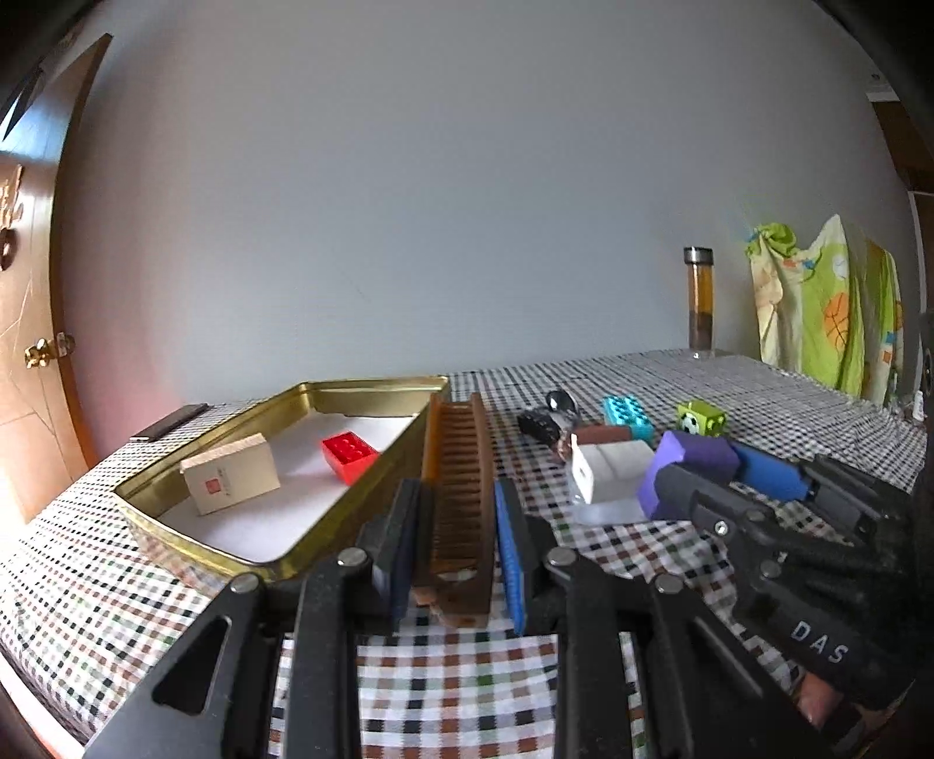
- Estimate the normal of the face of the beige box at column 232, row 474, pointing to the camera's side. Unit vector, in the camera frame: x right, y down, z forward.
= x=0.72, y=0.04, z=-0.69
